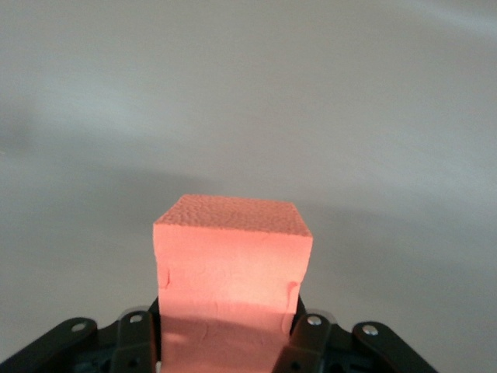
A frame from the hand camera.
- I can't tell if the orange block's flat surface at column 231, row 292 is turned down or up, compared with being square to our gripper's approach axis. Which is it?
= down
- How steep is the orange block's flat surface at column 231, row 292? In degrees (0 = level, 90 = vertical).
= 9°
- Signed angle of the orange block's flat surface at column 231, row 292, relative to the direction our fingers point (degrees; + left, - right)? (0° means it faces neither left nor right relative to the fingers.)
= -2
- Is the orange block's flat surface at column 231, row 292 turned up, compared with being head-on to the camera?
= no
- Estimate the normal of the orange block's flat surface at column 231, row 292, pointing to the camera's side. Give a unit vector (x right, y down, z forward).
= [0.02, 0.22, -0.98]
